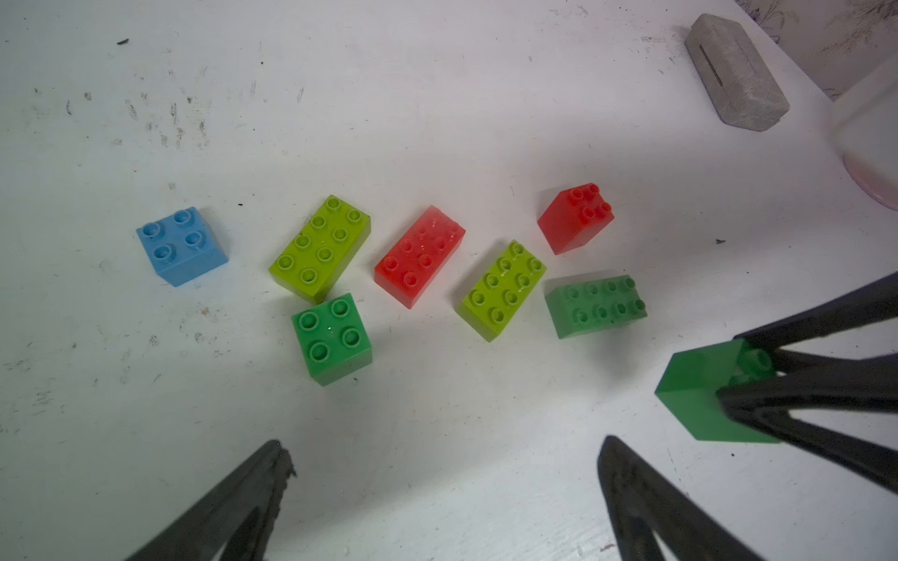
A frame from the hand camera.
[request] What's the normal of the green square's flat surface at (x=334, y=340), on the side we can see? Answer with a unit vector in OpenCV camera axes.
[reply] [0.23, -0.41, -0.89]
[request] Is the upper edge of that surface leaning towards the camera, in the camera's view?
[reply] no
